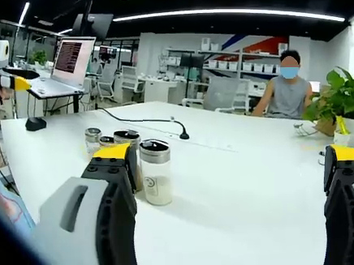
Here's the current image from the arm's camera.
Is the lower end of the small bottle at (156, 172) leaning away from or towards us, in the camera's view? Away from us
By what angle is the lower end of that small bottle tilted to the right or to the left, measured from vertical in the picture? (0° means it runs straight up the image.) To the right by 7 deg
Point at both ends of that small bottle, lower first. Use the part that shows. (161, 205) and (153, 139)
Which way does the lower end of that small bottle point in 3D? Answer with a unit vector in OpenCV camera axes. x=-0.01, y=0.95, z=0.31
